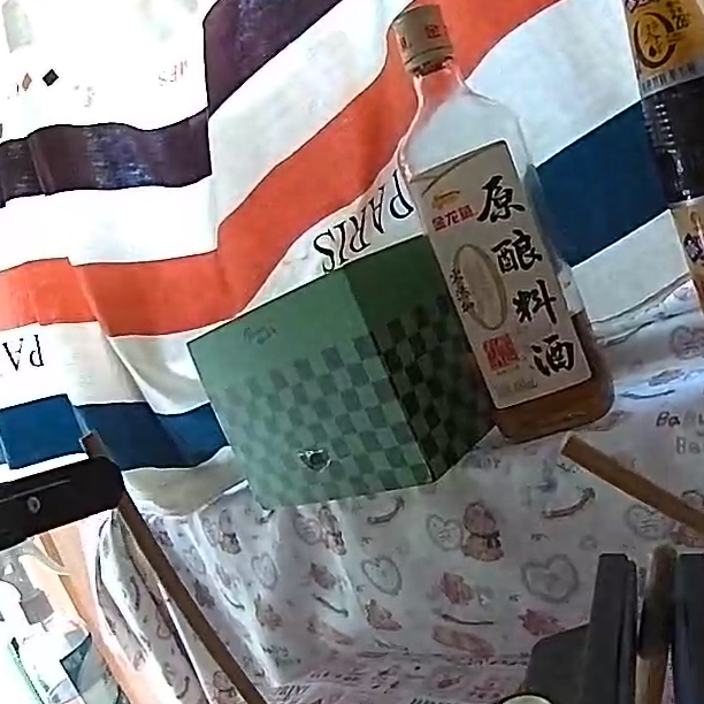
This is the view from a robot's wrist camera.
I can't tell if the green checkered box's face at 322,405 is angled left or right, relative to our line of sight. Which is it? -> Left.
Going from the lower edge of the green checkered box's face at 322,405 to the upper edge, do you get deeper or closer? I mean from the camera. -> Closer.
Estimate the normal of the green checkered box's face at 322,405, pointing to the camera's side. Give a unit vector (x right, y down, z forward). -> [-0.60, 0.35, -0.72]
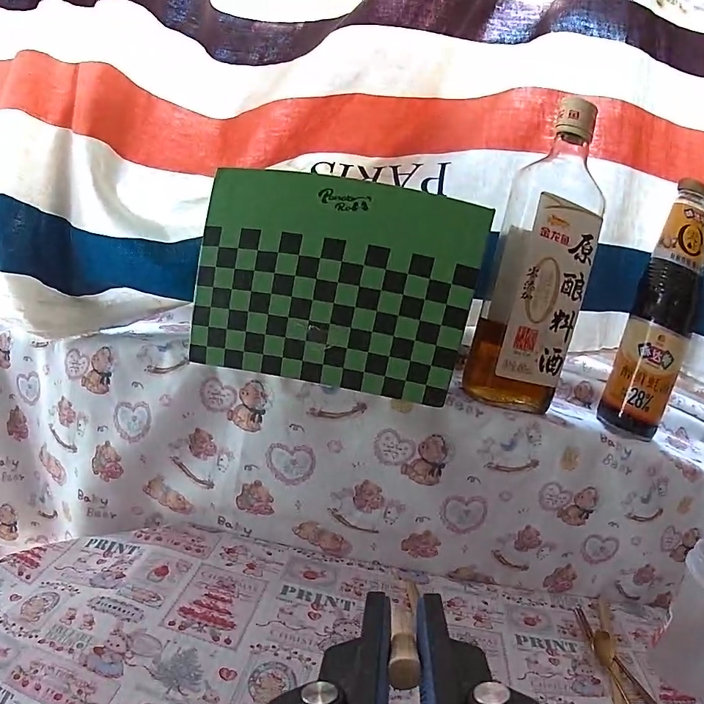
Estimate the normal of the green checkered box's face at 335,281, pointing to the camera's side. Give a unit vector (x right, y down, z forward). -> [-0.11, 0.21, -0.97]
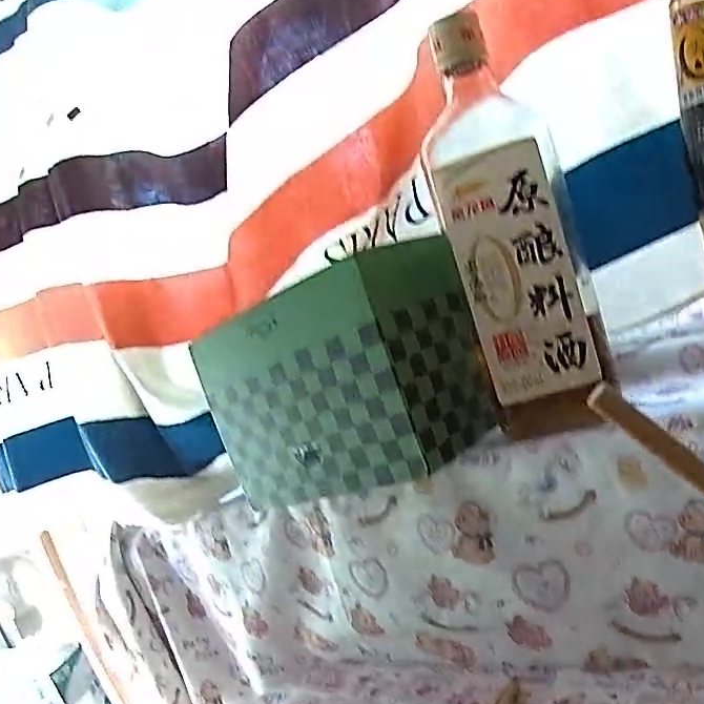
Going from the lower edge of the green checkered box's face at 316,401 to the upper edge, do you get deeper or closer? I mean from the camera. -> Closer.
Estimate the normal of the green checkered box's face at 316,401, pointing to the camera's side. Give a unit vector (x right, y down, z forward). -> [-0.62, 0.27, -0.73]
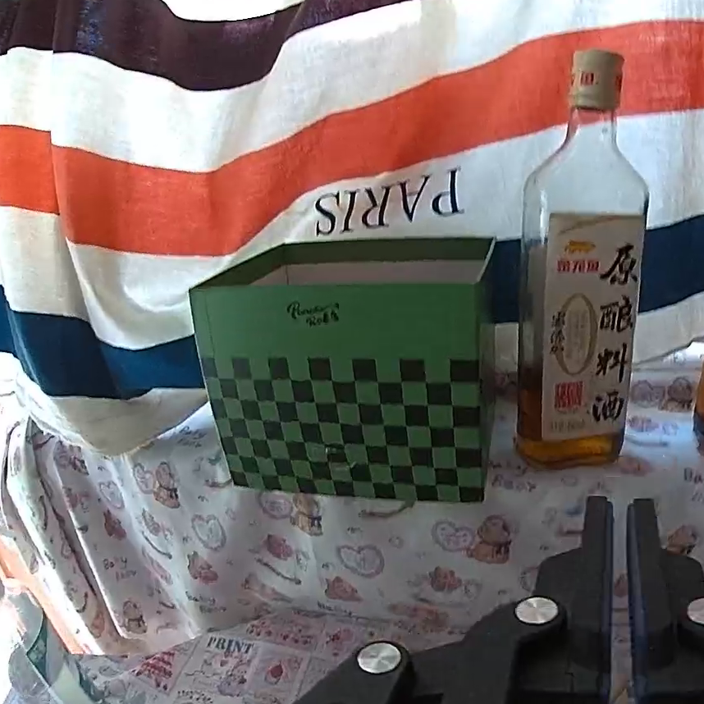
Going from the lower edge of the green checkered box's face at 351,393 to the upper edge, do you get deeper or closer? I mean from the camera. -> Closer.
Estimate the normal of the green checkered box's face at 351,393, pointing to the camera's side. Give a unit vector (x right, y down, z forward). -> [-0.32, 0.39, -0.87]
